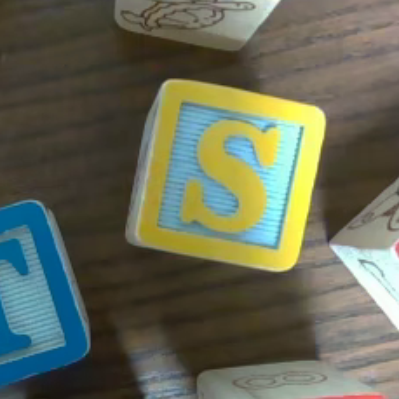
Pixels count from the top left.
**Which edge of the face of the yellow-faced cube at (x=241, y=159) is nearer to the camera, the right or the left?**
left

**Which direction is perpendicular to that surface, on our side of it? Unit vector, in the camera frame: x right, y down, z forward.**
x=0.19, y=-0.07, z=-0.98

